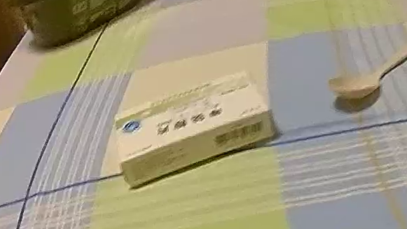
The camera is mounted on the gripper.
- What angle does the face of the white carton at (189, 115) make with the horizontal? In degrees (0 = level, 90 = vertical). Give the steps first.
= Normal (right, down, forward): (-0.23, -0.81, -0.55)
Up: (-0.23, -0.82, -0.52)
Result: 2 deg
